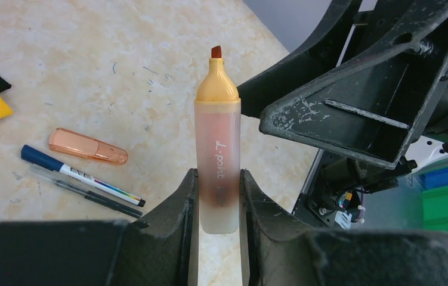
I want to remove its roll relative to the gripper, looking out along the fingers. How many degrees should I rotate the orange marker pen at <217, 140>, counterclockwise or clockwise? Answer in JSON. {"turn": "CW", "degrees": 1}
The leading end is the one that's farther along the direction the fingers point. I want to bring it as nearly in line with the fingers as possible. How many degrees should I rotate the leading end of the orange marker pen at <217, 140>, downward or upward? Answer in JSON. {"turn": "down", "degrees": 55}
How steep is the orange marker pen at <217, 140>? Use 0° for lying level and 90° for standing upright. 34 deg.
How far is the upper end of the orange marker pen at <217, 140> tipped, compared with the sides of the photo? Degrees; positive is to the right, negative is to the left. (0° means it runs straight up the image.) -1
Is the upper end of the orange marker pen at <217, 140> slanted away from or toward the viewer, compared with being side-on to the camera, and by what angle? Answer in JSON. {"direction": "toward", "degrees": 16}
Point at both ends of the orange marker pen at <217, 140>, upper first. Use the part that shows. <215, 46> and <218, 233>
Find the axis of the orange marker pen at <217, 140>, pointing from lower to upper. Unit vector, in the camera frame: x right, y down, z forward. x=-0.01, y=-0.97, z=-0.25
